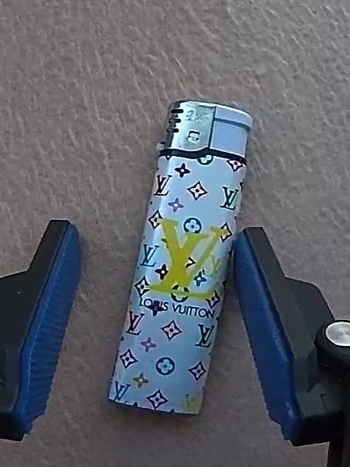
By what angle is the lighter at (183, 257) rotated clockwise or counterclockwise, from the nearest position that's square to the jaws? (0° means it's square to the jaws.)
14° CW
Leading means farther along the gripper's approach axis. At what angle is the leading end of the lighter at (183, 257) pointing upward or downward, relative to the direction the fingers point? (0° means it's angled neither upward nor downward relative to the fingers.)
55° up
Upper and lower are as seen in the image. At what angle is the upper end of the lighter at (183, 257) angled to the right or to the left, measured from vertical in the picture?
12° right
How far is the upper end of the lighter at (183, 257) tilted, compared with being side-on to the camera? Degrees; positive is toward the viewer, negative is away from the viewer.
-4
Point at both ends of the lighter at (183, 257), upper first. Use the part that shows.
(212, 103) and (149, 410)
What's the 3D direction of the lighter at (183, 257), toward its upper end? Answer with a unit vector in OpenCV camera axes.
[0.20, -0.98, 0.10]
